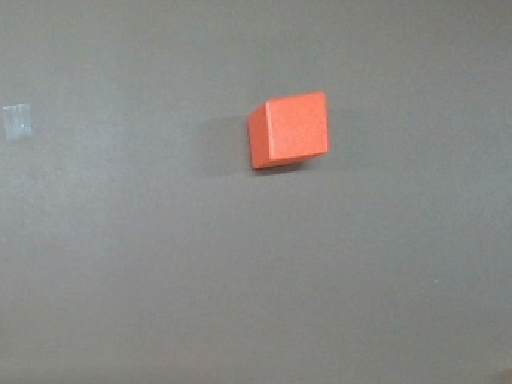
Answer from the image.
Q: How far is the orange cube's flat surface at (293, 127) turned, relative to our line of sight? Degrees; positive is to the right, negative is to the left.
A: 19
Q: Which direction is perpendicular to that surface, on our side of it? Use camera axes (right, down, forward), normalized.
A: (0.28, -0.06, -0.96)
